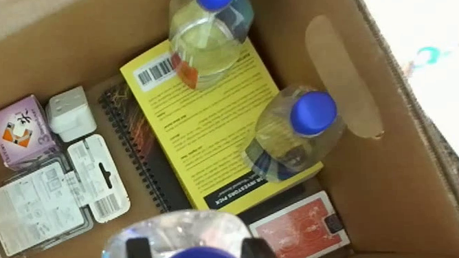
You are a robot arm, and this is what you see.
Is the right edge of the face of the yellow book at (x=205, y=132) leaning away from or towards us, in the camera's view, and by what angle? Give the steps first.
Normal (right, down, forward): x=0.11, y=-0.17, z=-0.98
Result: 4 degrees away from us
